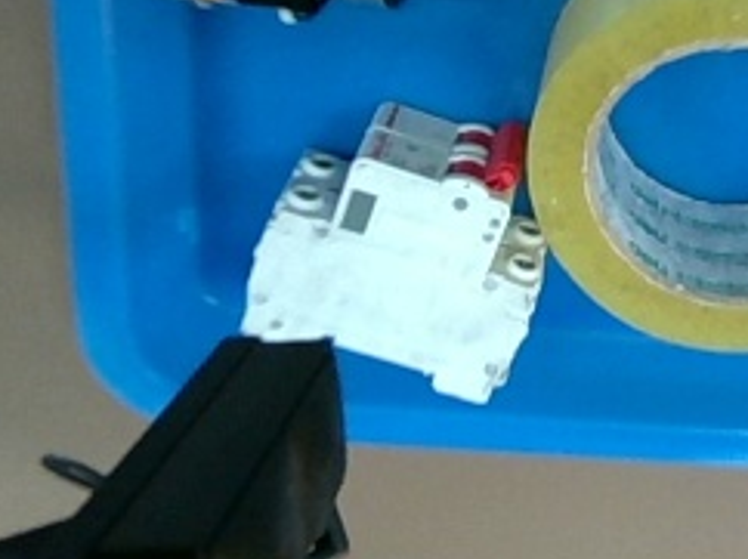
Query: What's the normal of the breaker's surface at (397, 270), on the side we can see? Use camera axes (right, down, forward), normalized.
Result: x=-0.17, y=0.55, z=-0.82
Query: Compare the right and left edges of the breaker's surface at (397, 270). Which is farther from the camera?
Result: the left edge
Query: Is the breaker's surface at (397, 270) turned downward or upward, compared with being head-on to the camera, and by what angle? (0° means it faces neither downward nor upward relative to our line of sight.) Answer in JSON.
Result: {"direction": "down", "degrees": 34}
